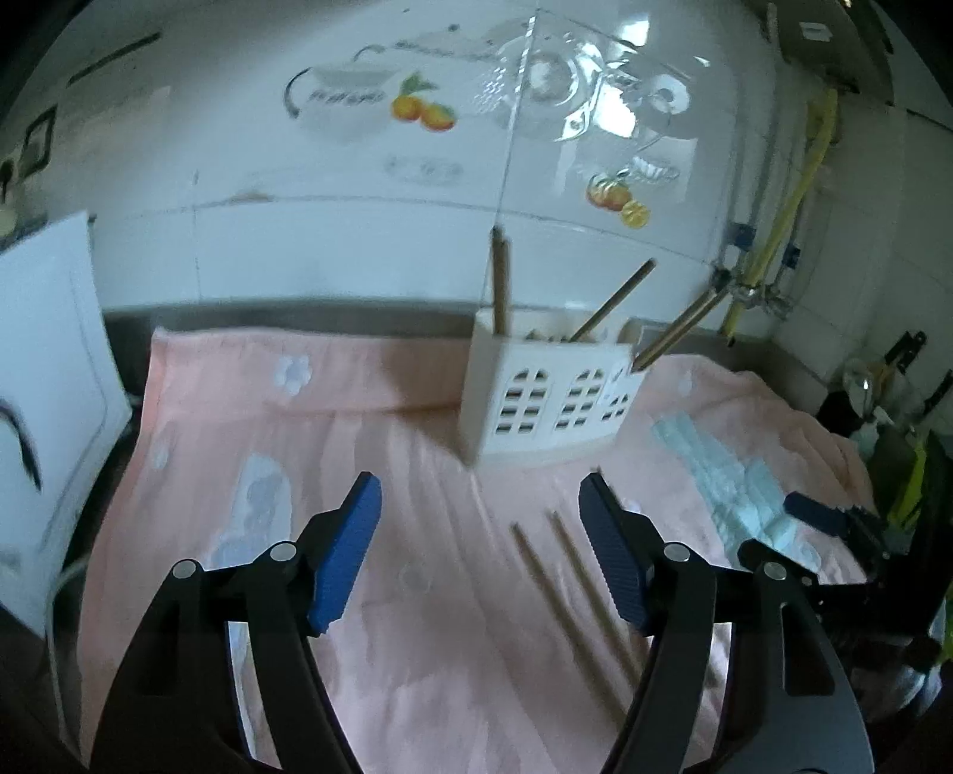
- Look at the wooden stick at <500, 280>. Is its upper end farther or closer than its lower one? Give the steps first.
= Ends: upper <500, 225>; lower <501, 336>
Axis, lower to upper (right, down, forward): (-0.05, -0.53, -0.85)
Result: Closer.
